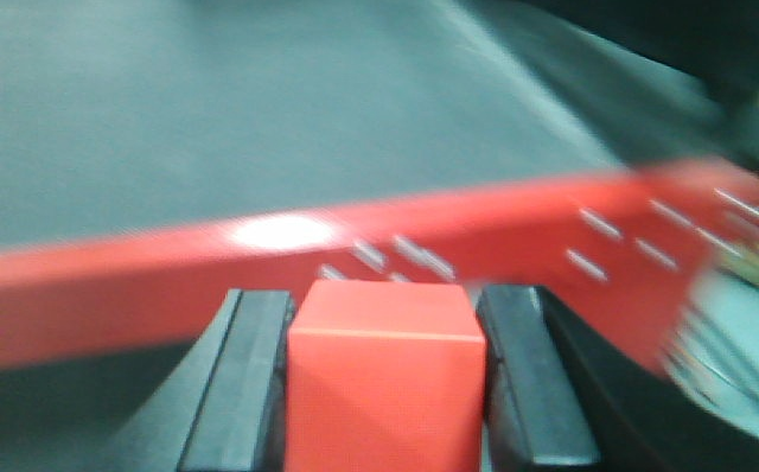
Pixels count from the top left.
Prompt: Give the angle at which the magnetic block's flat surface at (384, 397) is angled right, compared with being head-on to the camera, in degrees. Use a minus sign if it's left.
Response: -2

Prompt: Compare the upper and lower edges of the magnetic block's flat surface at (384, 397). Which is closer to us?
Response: The upper edge.

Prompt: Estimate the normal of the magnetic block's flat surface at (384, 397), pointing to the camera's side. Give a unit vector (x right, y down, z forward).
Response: [-0.04, 0.27, -0.96]

